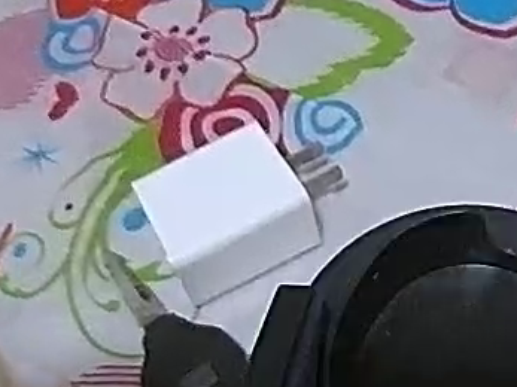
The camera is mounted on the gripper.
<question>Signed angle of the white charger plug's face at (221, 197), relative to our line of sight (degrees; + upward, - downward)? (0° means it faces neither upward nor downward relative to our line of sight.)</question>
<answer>39</answer>
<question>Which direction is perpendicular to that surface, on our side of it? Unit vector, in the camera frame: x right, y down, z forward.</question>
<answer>x=-0.21, y=-0.61, z=-0.76</answer>
